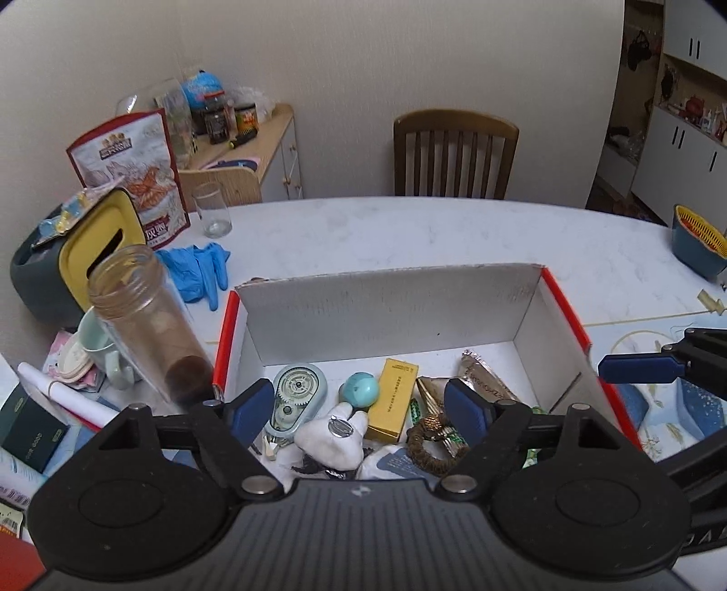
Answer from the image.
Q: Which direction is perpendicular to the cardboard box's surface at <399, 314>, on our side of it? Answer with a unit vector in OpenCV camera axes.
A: x=0.10, y=0.65, z=-0.76
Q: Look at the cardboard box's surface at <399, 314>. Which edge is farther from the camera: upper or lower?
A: Lower
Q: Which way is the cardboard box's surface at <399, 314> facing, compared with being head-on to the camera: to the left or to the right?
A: Right
